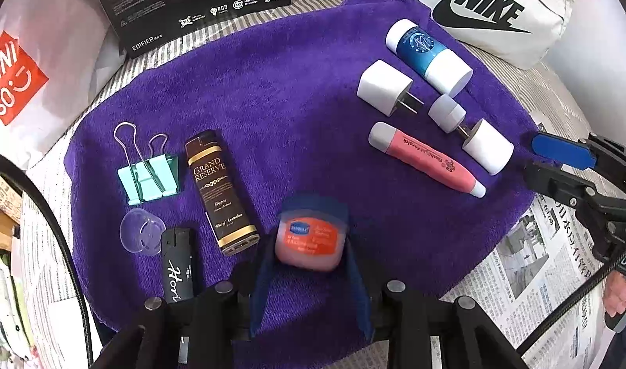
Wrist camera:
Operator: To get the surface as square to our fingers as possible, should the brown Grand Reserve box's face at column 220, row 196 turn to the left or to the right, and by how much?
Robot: 0°
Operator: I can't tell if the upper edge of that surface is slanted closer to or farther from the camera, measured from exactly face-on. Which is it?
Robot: farther
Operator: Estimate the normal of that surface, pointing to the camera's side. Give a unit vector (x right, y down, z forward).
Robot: (0.03, -0.38, -0.92)
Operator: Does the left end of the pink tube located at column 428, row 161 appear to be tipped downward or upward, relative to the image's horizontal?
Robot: up
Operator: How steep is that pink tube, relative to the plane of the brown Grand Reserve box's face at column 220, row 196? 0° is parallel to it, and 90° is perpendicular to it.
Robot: 0°
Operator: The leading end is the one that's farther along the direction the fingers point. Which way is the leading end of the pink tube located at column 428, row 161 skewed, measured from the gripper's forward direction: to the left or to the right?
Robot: left
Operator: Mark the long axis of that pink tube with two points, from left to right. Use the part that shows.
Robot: column 370, row 130 and column 483, row 194
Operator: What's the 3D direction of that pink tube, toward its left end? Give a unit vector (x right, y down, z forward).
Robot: (-0.87, -0.46, 0.15)
